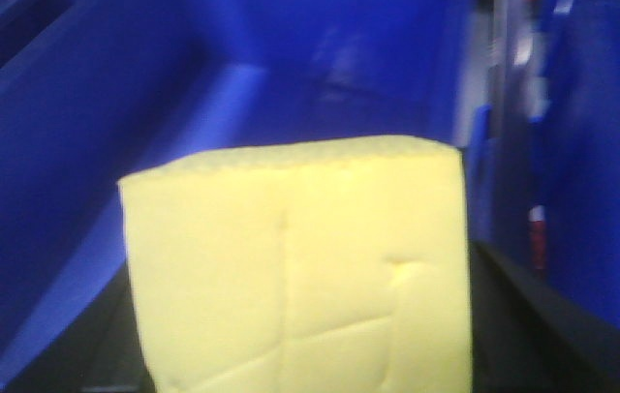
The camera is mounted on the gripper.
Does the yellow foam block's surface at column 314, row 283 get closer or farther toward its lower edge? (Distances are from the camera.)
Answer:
Farther
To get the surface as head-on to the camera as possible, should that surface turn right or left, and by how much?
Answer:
Turn it 6° left
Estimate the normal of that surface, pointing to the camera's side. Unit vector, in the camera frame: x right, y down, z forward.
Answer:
(0.09, 0.07, -0.99)
